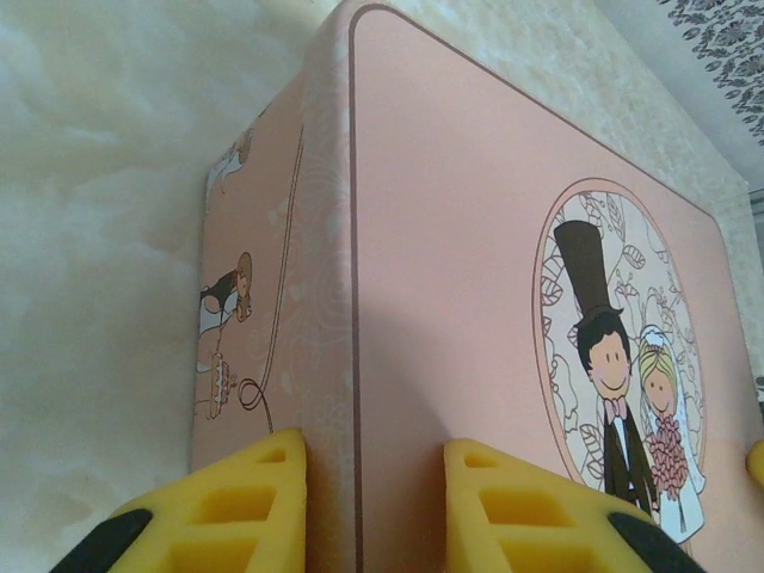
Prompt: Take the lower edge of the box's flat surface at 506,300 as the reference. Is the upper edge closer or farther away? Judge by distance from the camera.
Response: farther away

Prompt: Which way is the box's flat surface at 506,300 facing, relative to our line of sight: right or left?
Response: right

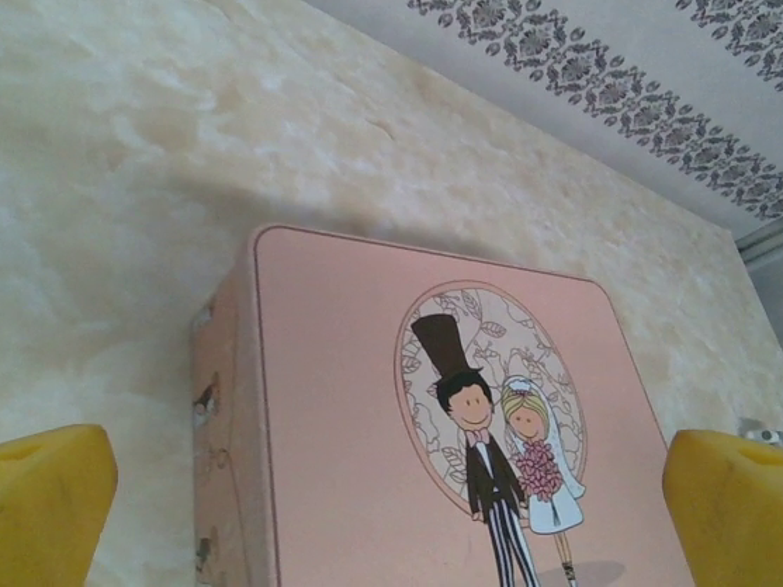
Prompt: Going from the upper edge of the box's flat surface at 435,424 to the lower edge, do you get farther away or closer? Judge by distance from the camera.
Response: closer

